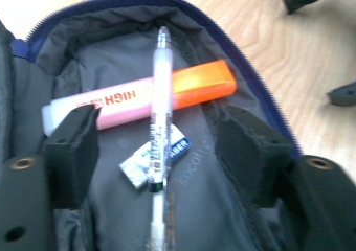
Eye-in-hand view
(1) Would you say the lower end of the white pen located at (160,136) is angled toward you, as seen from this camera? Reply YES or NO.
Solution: YES
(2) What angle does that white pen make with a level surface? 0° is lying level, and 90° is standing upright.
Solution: 14°.
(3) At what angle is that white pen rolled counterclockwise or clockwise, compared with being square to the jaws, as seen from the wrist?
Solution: 3° CW.
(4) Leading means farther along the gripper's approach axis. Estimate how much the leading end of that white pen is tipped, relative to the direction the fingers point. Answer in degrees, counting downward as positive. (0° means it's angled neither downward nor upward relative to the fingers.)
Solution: -63
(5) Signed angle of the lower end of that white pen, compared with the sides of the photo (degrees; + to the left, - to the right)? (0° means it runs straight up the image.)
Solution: 2
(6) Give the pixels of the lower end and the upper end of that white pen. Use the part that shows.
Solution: (156,250) and (164,26)
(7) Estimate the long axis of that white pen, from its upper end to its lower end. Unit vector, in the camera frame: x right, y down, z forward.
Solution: (-0.02, 0.98, -0.18)
